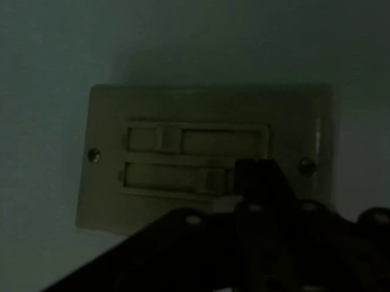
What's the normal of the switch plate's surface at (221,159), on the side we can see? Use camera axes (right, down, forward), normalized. [-0.27, -0.17, -0.95]
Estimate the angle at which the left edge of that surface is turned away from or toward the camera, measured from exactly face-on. Away by 12 deg
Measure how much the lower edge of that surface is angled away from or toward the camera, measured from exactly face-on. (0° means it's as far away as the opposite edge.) Toward by 8 deg
